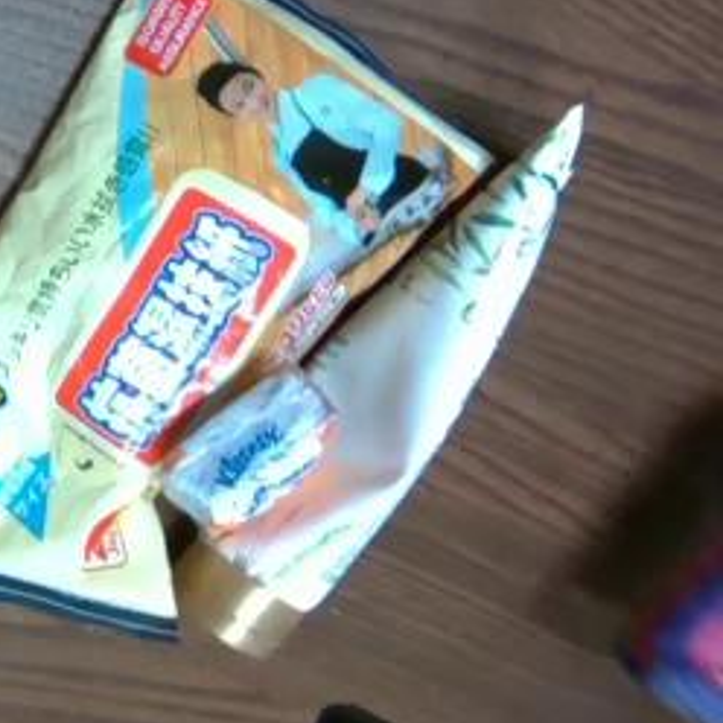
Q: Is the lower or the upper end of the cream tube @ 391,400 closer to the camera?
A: lower
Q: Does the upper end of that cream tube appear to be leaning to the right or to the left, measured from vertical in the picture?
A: right
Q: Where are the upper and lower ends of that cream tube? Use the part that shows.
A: 570,105 and 240,650
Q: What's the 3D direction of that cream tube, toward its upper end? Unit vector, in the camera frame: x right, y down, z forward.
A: x=0.45, y=-0.88, z=0.18
